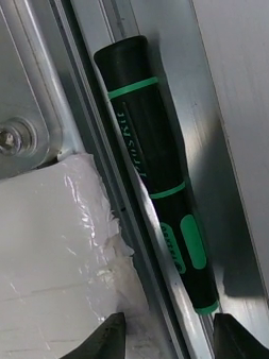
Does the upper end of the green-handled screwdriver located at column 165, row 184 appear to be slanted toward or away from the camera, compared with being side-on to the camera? toward
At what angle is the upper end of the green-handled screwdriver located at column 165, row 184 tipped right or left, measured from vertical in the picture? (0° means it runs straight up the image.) left by 19°
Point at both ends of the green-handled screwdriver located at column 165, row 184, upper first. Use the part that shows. column 115, row 42 and column 209, row 313
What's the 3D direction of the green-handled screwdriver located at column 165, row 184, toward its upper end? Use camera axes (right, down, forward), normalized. x=-0.34, y=-0.93, z=-0.15
